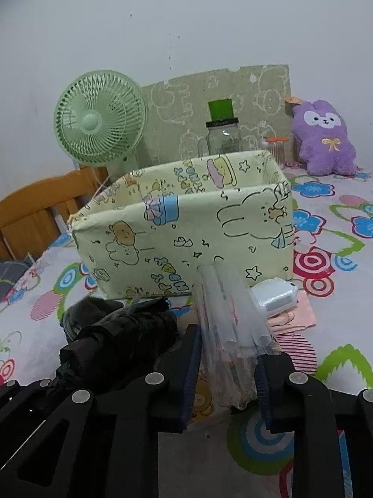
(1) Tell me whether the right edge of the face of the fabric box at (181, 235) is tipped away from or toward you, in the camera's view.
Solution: toward me
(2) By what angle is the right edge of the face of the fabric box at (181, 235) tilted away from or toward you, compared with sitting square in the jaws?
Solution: 2° toward me
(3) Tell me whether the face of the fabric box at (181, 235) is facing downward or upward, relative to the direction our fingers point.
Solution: downward
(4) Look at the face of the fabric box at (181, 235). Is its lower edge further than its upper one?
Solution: yes
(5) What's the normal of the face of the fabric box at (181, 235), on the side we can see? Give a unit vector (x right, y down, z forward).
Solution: x=-0.16, y=0.56, z=-0.82
